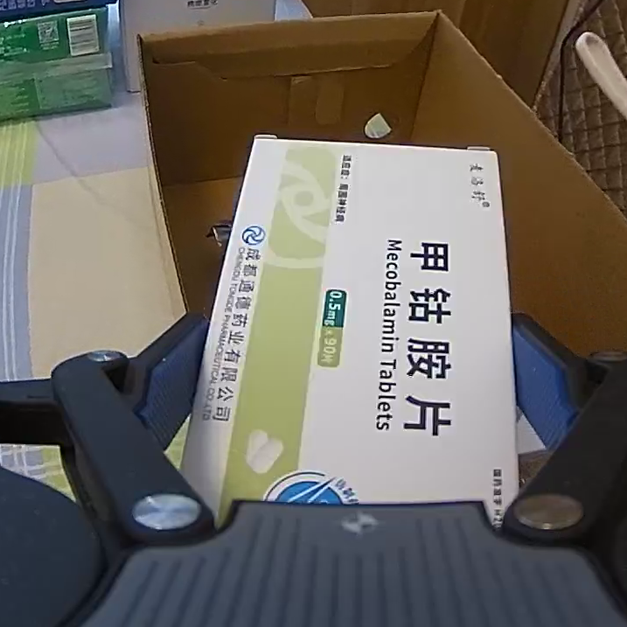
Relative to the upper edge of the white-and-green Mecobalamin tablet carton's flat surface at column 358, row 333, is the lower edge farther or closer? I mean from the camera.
closer
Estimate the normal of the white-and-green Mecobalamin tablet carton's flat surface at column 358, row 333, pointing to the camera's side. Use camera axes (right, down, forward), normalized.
x=-0.03, y=-0.49, z=-0.87
